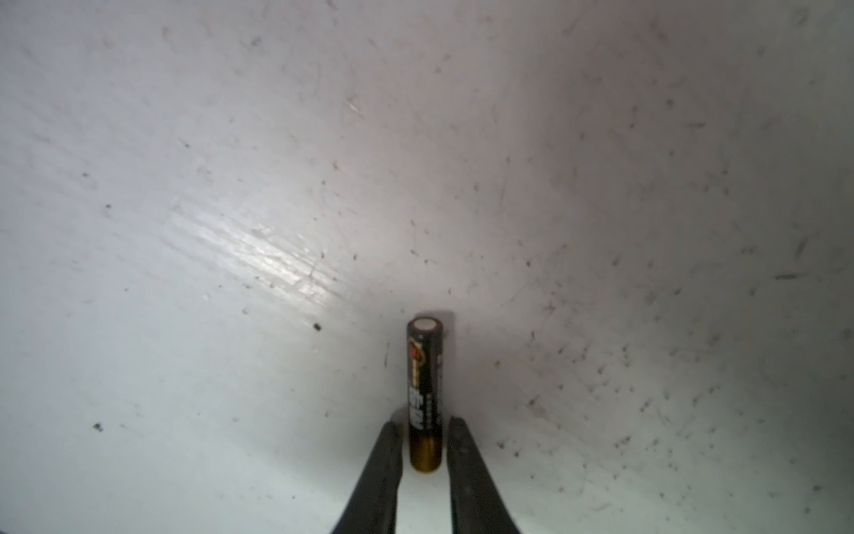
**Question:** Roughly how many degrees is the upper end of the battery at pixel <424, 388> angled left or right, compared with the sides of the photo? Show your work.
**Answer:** Ends: upper <423, 317>; lower <425, 472>
Result: 1 degree left

